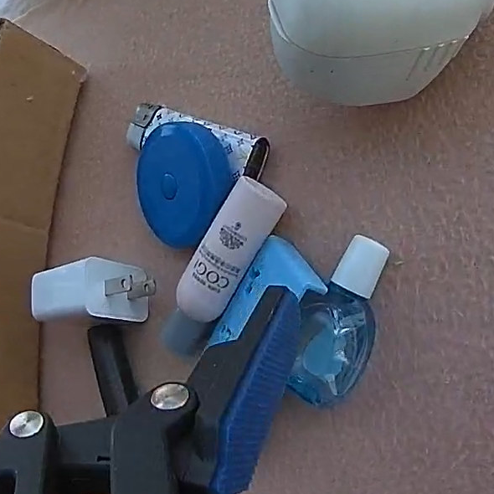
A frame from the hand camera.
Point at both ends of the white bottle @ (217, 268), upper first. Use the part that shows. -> (265, 186) and (172, 352)
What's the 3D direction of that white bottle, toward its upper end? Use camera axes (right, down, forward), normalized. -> (0.49, -0.82, -0.28)
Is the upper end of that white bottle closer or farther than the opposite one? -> closer
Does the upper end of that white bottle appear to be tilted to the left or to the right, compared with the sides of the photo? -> right
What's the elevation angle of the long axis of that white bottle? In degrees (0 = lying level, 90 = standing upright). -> 4°
